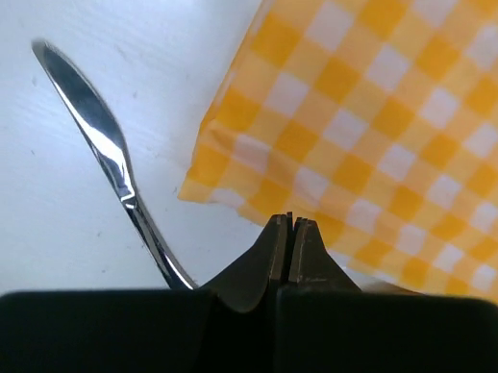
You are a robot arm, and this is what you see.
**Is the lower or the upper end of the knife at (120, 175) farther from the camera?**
lower

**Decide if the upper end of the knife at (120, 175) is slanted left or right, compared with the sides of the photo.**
left

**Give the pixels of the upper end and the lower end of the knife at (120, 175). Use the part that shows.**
(50, 36) and (182, 296)

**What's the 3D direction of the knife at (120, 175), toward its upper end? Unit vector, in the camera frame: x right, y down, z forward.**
[-0.27, -0.85, -0.46]

